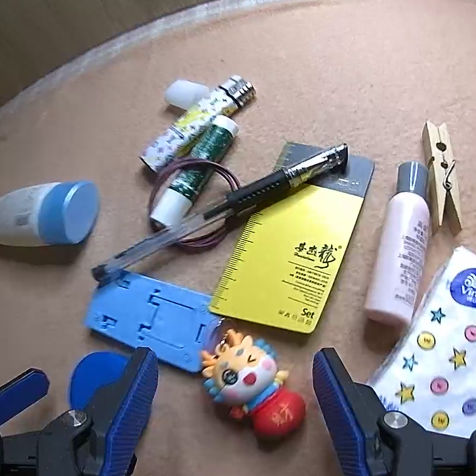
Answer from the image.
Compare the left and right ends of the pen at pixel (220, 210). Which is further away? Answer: The left end
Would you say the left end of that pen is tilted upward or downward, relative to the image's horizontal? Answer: Down
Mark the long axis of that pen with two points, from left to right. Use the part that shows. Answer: (93, 276) and (349, 151)
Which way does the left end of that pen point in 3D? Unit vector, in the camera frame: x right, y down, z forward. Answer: [-0.90, 0.42, 0.12]
